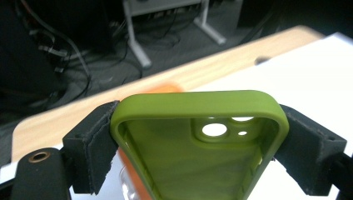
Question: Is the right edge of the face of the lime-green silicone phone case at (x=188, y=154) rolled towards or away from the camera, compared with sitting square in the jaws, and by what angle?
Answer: Towards by 3°.

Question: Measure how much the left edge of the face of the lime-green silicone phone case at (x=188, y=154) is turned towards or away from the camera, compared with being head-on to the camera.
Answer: 0°.

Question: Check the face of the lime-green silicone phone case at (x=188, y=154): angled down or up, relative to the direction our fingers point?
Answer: Down.

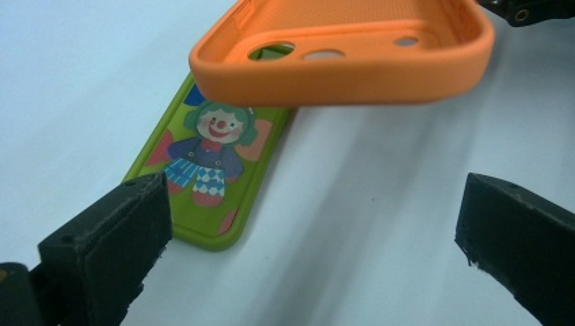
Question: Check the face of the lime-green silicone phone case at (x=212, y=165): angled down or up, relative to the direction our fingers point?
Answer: Up.

